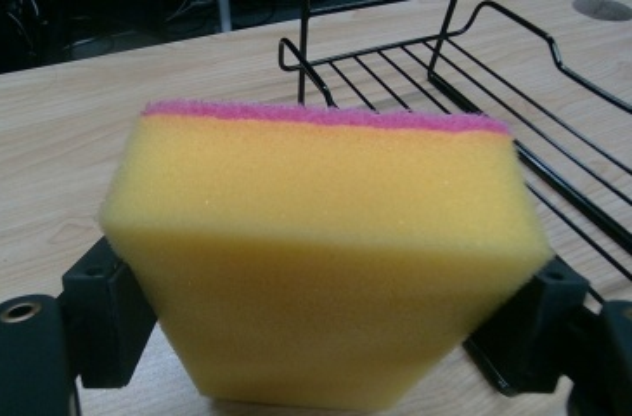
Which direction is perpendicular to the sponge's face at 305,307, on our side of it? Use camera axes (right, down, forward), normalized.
(-0.02, 0.77, -0.64)
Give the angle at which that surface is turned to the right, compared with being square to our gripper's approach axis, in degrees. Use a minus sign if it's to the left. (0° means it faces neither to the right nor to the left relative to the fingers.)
-7
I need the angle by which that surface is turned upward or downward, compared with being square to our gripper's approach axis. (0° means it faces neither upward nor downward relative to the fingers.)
downward by 33°
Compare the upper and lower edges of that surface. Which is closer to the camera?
the upper edge
